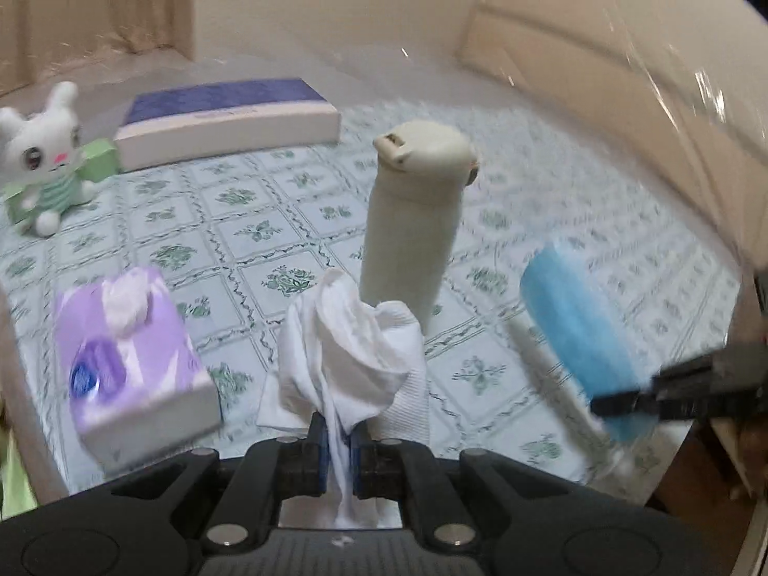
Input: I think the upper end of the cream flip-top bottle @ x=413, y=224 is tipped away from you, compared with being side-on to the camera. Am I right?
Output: no
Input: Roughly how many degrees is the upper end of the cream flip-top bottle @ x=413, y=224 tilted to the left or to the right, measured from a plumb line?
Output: left by 4 degrees
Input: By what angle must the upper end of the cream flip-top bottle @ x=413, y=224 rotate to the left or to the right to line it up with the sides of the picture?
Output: turn it left by 11 degrees
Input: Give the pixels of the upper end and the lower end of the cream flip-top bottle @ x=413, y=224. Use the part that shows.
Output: x=431, y=120 and x=392, y=327
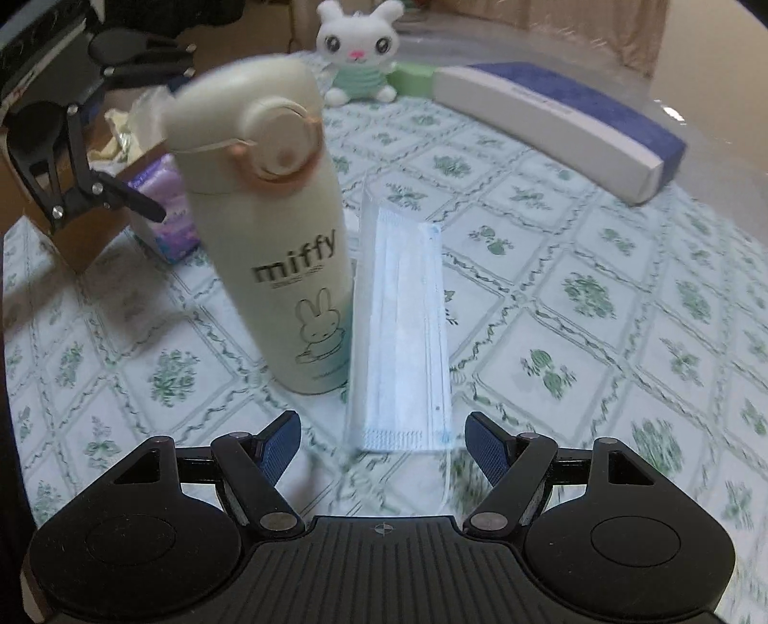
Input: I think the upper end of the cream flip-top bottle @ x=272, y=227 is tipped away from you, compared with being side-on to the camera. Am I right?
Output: no
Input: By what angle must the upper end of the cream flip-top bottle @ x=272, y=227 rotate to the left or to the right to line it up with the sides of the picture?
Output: turn it right by 14 degrees
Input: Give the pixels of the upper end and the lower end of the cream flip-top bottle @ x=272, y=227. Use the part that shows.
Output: x=236, y=62 and x=321, y=392
